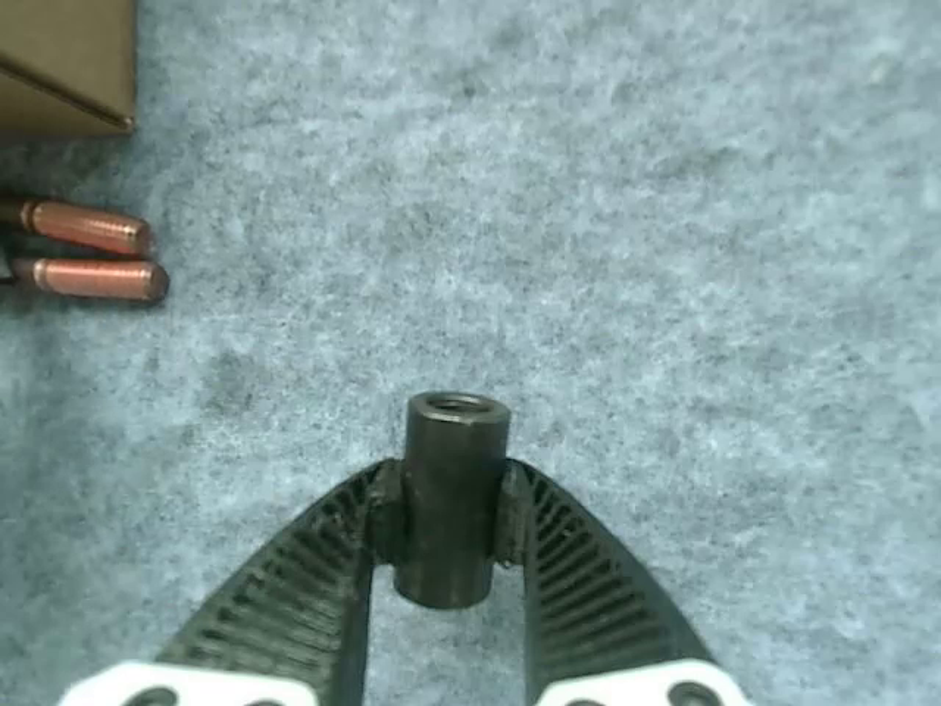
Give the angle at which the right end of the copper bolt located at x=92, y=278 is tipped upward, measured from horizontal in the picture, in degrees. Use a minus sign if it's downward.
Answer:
-5
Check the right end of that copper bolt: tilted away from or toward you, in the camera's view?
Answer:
Toward
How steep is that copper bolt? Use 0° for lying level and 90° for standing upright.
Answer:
4°
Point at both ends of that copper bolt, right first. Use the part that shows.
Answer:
x=168, y=285 and x=10, y=271
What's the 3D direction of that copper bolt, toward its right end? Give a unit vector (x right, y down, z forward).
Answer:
x=0.98, y=0.10, z=-0.17
